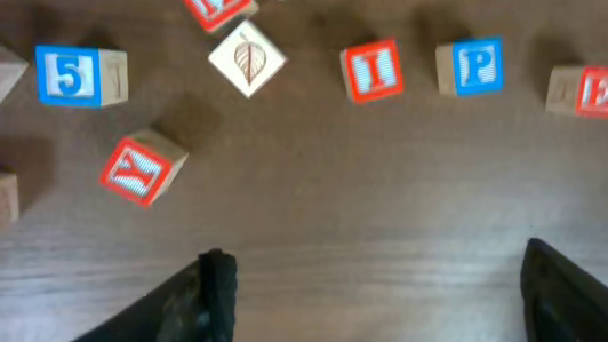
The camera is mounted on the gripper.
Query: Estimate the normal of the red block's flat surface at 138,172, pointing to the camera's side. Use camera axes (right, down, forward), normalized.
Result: (-0.02, 0.28, -0.96)
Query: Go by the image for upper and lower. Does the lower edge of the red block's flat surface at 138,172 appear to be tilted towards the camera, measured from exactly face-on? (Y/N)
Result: N
